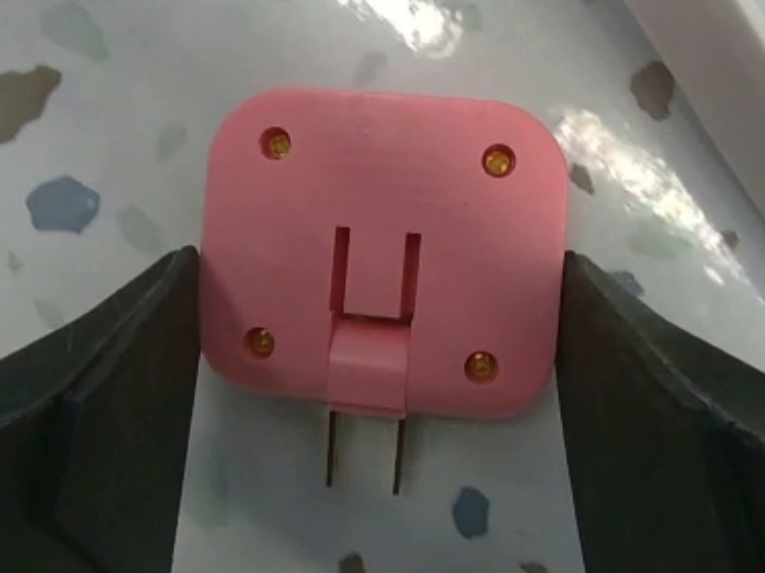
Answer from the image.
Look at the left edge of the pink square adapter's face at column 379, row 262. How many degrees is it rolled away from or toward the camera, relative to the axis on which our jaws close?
Away from the camera by 7 degrees.

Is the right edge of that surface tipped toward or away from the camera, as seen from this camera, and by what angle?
Toward the camera by 8 degrees.

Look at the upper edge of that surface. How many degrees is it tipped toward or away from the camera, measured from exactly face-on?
Toward the camera by 4 degrees.

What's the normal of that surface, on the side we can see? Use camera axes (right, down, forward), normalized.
(-0.13, 0.10, -0.99)

